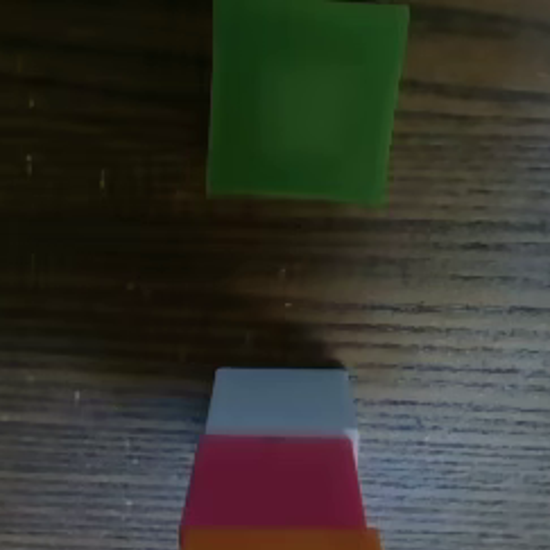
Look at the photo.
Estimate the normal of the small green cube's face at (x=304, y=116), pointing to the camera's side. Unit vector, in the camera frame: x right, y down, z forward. [0.02, 0.28, -0.96]
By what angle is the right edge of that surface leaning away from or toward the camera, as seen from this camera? 3 degrees away.
